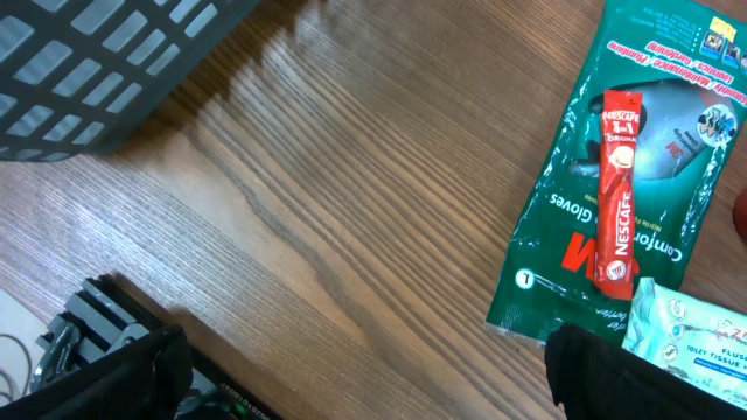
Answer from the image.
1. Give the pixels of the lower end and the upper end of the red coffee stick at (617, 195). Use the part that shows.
(611, 298) and (621, 89)
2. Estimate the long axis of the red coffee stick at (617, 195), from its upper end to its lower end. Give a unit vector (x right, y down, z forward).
[-0.09, 0.99, -0.07]
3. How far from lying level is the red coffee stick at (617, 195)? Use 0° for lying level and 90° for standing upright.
2°
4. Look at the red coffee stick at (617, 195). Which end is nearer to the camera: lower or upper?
lower
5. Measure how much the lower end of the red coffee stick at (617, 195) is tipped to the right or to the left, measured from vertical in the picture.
3° left
